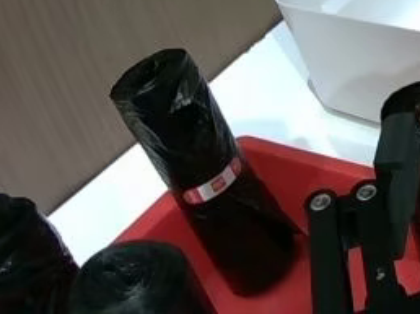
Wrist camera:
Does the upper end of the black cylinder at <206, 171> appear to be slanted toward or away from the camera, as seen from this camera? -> toward the camera
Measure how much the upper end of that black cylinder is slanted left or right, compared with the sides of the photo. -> left by 31°
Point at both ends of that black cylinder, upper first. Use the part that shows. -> <141, 61> and <274, 284>
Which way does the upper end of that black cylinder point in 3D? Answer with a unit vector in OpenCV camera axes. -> [-0.45, -0.73, -0.51]
